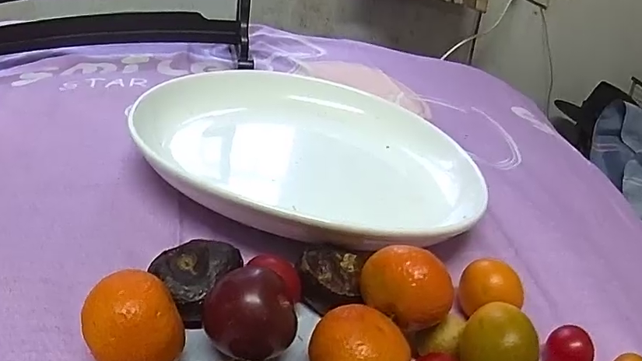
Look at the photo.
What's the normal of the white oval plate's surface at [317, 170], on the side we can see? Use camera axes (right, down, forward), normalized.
(0.22, -0.86, -0.47)
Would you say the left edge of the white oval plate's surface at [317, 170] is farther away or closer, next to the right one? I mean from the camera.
Closer.
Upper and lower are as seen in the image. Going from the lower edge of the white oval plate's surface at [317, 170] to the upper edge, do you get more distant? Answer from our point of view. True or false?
True.
